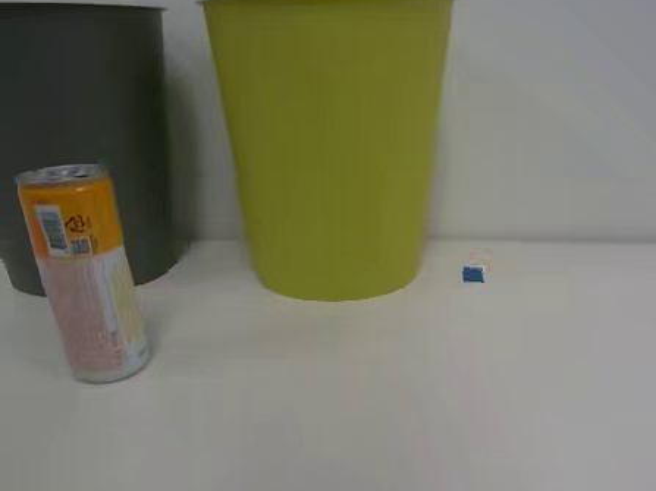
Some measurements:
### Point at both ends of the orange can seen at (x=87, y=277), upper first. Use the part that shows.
(x=58, y=166) and (x=114, y=379)

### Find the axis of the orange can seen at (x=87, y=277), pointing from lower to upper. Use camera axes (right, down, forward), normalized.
[-0.04, -0.95, -0.31]

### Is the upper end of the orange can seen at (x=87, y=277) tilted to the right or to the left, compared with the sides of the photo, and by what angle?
left by 15 deg

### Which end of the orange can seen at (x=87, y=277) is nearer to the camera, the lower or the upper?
upper

